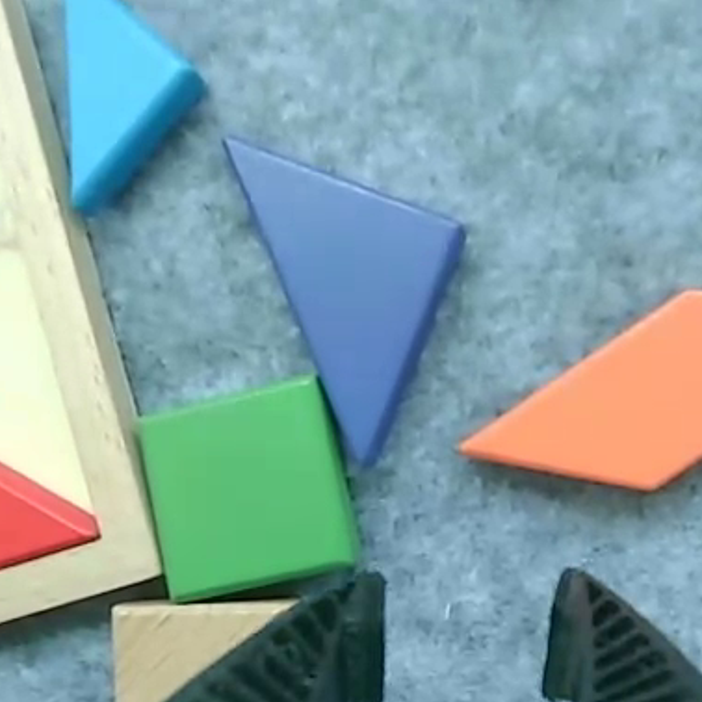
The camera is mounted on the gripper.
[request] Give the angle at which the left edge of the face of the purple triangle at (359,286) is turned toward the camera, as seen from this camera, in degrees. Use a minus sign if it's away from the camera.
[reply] -12
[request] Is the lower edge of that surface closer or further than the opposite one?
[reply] closer
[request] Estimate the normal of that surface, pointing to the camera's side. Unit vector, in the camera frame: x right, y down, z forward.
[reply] x=-0.22, y=-0.12, z=-0.97
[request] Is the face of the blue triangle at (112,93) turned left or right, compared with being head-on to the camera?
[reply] left
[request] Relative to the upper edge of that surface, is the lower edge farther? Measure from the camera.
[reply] nope
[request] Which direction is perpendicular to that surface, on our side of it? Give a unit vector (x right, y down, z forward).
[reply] x=-0.23, y=-0.11, z=-0.97
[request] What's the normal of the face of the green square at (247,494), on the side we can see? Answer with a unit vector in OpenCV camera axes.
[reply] x=-0.24, y=-0.14, z=-0.96
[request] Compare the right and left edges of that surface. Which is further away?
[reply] left
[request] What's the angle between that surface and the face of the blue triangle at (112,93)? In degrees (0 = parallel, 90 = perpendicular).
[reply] 2 deg
